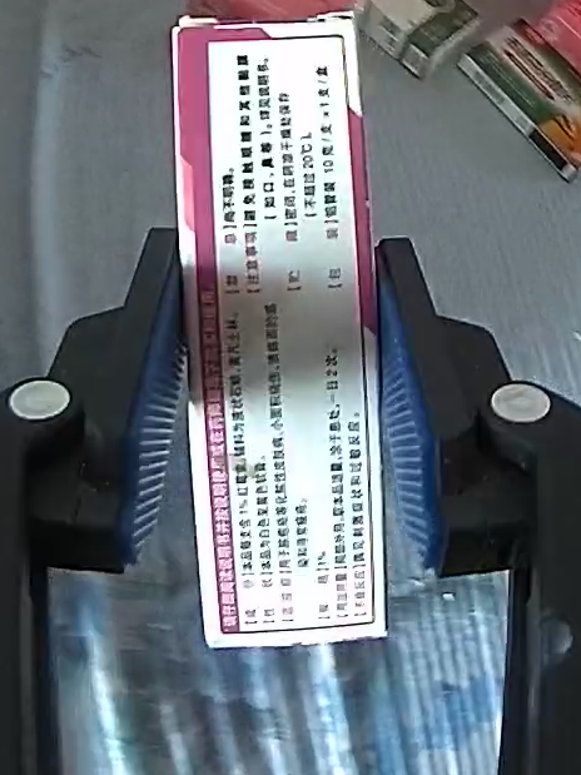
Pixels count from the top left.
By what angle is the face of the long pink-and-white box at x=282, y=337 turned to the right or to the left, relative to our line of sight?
0°
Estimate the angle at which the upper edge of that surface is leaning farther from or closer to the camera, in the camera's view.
Closer by 5°
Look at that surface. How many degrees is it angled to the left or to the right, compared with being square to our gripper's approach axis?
Left by 2°
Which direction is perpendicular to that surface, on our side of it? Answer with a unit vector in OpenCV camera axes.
(0.01, 0.16, -0.99)
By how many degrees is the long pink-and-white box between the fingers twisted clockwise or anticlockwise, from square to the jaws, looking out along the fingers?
Anticlockwise by 4°
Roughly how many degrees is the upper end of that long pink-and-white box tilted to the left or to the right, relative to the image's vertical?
Left by 3°
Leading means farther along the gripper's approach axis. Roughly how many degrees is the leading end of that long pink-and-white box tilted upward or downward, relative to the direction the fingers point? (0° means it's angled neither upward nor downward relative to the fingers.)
Up by 60°
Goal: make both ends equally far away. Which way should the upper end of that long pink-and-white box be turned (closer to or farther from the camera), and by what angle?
Turn it farther from the camera by 6°
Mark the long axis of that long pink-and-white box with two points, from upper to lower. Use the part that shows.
x=263, y=14 and x=300, y=647
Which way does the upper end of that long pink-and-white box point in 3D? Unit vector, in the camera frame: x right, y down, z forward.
(-0.06, -0.99, -0.16)
